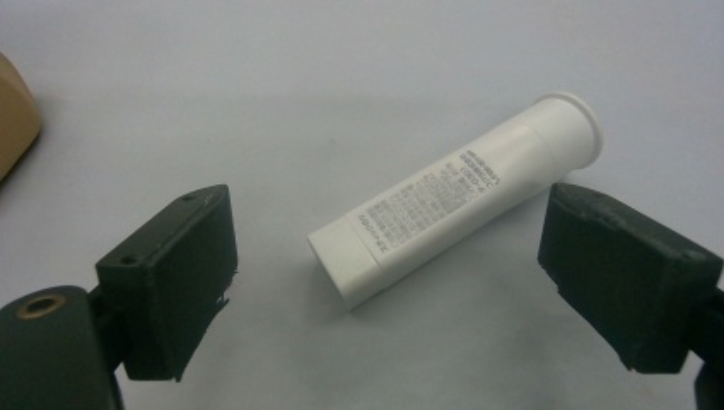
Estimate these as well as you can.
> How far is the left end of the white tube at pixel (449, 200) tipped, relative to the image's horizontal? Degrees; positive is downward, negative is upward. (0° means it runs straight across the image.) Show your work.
Ends: left (328, 277); right (589, 109)
Result: 33
